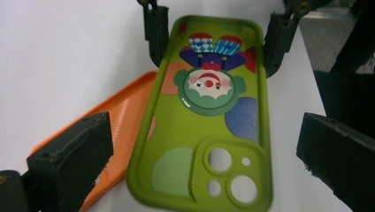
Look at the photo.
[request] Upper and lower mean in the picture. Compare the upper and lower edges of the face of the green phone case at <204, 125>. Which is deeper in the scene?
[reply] upper
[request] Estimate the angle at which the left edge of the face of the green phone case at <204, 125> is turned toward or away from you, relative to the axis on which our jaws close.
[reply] 1° away
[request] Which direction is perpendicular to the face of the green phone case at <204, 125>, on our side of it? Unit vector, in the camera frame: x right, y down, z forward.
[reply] x=-0.02, y=-0.53, z=-0.85
